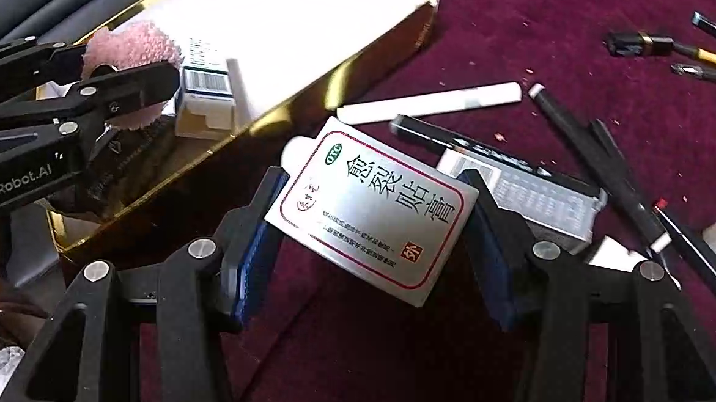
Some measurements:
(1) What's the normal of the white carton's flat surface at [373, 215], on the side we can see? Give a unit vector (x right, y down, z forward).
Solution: (-0.06, -0.21, -0.98)
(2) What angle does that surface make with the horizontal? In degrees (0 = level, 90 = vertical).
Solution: 13 degrees
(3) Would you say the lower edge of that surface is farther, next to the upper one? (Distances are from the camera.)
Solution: nope
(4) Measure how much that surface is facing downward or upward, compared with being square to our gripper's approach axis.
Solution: upward by 46 degrees
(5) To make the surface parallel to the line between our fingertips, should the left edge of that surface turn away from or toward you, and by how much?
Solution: turn it toward me by 2 degrees
